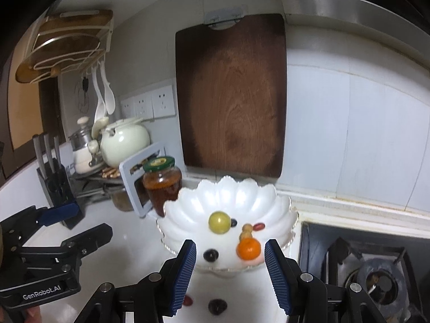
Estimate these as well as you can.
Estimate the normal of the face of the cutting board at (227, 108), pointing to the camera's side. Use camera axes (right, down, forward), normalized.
(-0.44, 0.34, -0.83)
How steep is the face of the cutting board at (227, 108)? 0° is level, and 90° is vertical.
88°.
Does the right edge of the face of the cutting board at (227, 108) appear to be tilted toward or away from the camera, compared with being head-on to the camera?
Toward.
